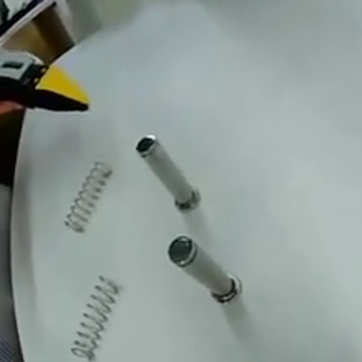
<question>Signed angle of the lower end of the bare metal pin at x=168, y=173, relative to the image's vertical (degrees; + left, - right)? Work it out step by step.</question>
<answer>Ends: lower x=194, y=207; upper x=142, y=138
Result: -37</answer>
